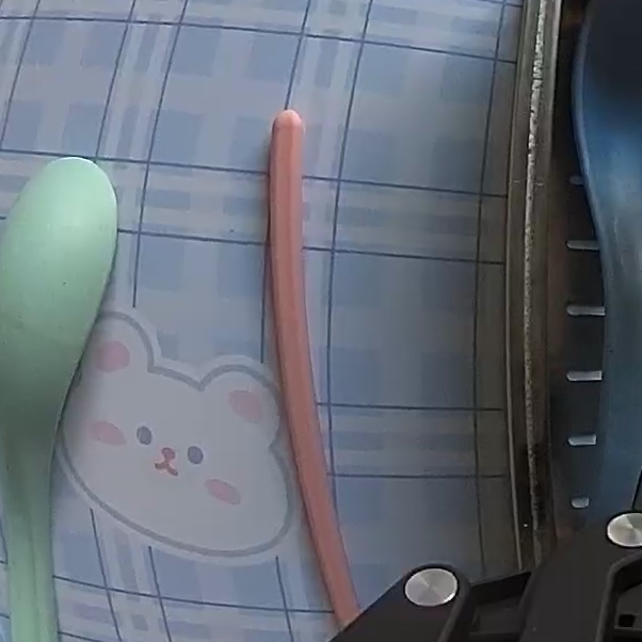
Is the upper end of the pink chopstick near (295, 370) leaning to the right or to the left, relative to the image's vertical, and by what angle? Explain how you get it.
Ends: upper (288, 110); lower (350, 625)
Result: To the left by 7°.
